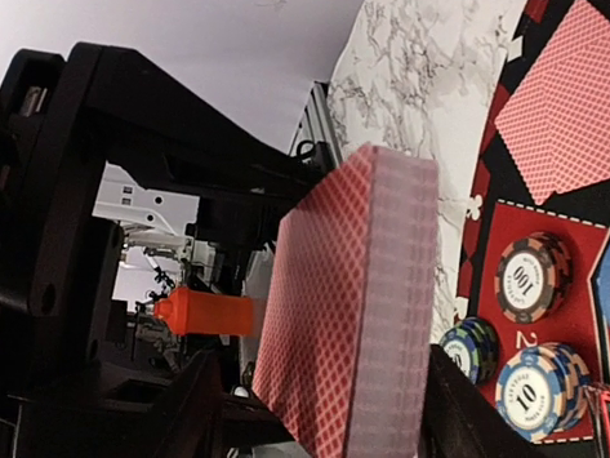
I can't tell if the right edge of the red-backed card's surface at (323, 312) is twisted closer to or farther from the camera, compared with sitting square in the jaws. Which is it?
Closer to the camera
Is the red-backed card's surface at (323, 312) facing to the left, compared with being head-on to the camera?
Yes
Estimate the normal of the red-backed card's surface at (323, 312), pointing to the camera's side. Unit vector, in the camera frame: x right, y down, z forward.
(-0.94, -0.18, -0.28)
